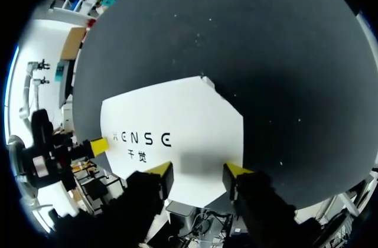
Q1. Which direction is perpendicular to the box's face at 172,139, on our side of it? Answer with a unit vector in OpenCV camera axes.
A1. [-0.40, 0.12, -0.91]

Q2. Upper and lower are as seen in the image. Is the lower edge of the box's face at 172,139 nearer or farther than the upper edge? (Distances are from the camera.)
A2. Farther.

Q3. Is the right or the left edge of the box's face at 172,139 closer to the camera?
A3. Right.

